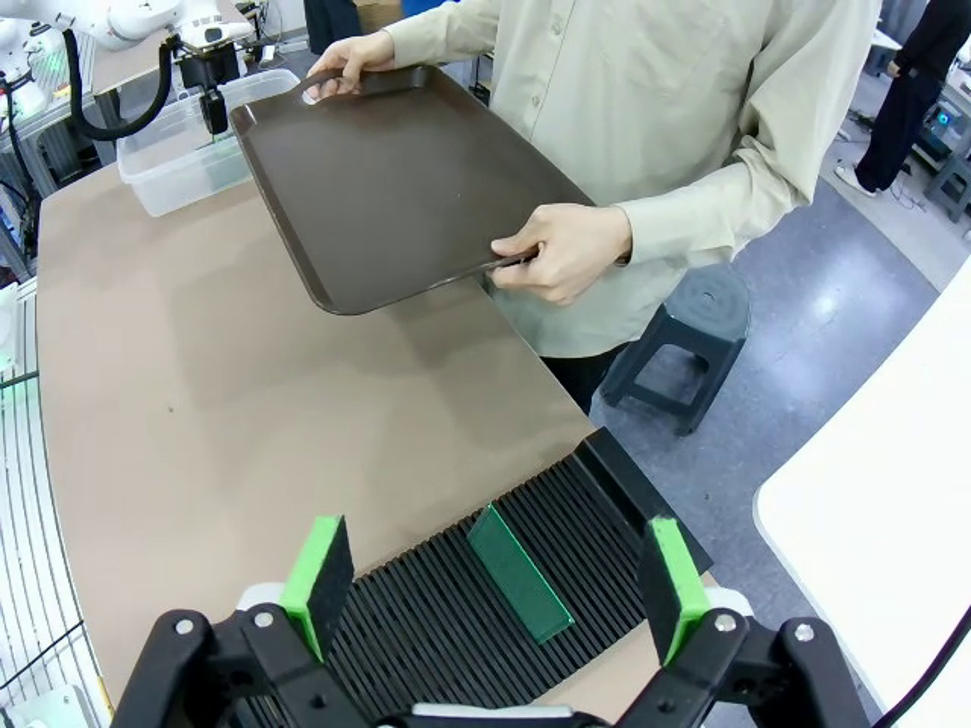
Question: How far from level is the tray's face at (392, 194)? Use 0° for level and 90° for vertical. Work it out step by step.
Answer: Normal (right, down, forward): (0.11, -0.58, -0.81)
Up: (0.08, -0.56, -0.83)
Result: 3°

